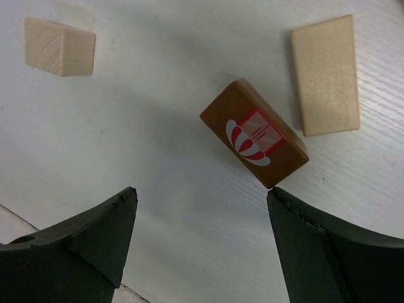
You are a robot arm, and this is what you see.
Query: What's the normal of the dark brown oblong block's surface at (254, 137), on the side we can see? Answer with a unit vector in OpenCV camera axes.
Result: (-0.33, 0.27, -0.90)
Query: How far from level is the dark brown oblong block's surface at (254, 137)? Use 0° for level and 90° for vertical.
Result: 3 degrees.
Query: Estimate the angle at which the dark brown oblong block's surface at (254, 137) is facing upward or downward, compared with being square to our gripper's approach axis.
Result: 31 degrees upward.
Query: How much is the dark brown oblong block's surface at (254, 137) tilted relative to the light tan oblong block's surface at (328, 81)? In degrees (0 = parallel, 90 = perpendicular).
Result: 4 degrees.
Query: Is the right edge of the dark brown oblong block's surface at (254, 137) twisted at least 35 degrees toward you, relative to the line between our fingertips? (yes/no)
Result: No.
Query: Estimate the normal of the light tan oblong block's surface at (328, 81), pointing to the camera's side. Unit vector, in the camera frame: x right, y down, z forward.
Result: (-0.26, 0.27, -0.93)
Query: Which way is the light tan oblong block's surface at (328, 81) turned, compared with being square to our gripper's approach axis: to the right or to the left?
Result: To the left.
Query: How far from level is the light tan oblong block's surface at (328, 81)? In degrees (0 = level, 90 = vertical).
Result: 2 degrees.
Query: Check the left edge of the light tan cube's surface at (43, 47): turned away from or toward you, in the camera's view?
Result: Away from me.
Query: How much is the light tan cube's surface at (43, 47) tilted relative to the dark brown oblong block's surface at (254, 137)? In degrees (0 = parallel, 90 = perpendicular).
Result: 5 degrees.
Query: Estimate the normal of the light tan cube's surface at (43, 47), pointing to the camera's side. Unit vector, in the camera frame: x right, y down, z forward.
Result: (-0.25, 0.31, -0.92)
